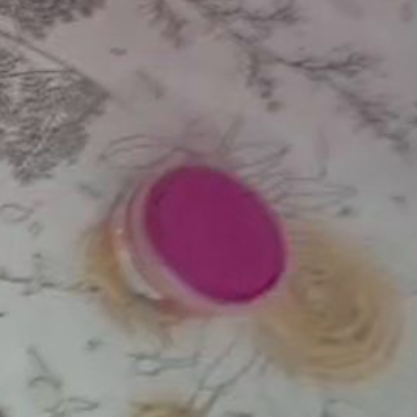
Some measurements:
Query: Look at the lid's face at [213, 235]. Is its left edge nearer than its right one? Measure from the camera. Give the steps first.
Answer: Normal (right, down, forward): x=0.23, y=-0.23, z=-0.94
Result: Yes.
